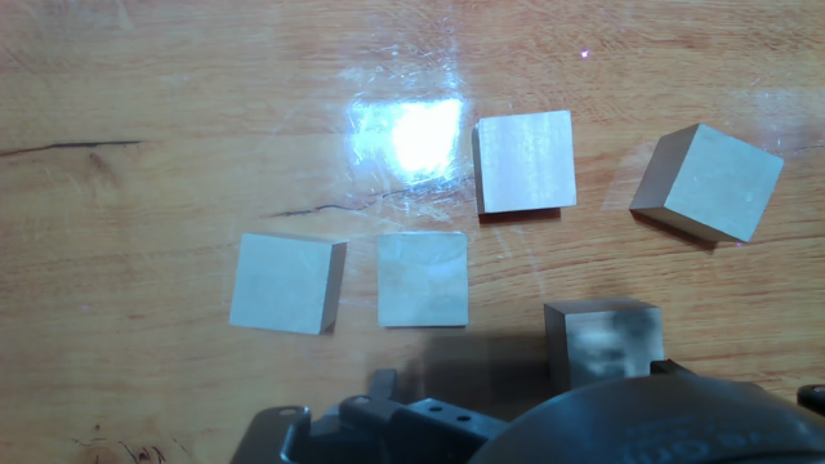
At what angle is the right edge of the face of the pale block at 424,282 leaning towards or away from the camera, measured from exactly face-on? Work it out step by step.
Normal (right, down, forward): [-0.03, 0.05, -1.00]
Result: 0°

